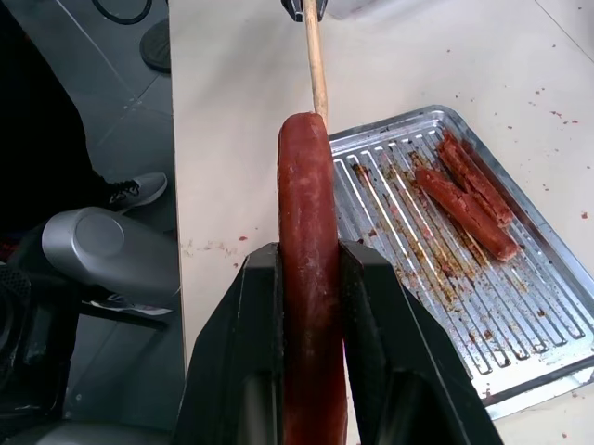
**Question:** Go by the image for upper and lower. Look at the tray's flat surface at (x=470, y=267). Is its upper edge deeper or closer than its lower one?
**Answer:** Deeper

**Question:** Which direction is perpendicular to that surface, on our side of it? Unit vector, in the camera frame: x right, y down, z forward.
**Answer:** (-0.08, -0.46, -0.88)

